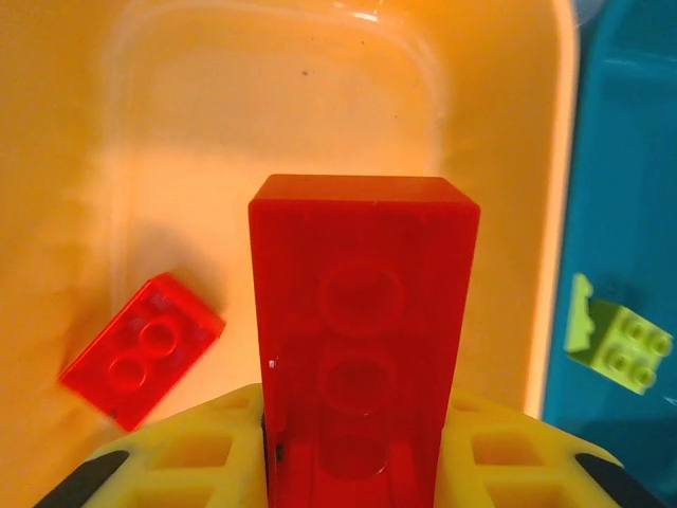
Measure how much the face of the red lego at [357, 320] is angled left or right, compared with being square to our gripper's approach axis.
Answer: right by 2°
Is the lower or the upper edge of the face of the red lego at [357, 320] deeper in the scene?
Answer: lower
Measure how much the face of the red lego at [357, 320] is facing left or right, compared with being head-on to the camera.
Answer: right by 3°
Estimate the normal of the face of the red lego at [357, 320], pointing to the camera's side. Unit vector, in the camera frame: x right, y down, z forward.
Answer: [0.01, 0.38, -0.93]
